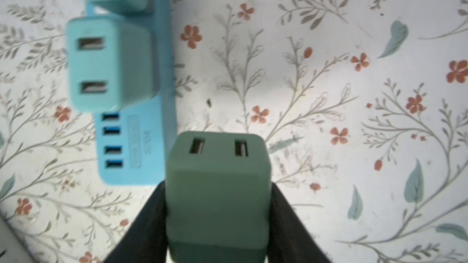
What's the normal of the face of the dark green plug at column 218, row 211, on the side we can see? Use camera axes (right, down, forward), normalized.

[0.03, 0.38, -0.92]

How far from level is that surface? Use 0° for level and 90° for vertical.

5 degrees.

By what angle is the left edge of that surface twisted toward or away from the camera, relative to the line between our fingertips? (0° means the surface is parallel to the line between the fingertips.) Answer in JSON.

{"direction": "away", "degrees": 3}

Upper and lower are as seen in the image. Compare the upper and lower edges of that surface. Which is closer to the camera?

Upper.

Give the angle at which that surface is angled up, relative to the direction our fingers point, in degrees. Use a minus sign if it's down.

18

